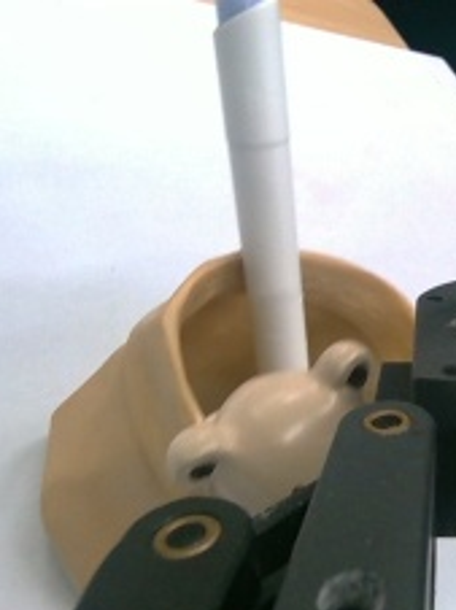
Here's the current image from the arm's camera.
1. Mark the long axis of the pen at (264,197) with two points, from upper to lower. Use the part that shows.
(242,0) and (283,371)
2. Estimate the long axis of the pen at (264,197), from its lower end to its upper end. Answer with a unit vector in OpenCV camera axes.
(-0.13, -0.89, -0.44)
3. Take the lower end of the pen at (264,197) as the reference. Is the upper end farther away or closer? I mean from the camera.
Closer
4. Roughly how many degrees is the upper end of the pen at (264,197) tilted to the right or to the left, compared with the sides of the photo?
6° to the left
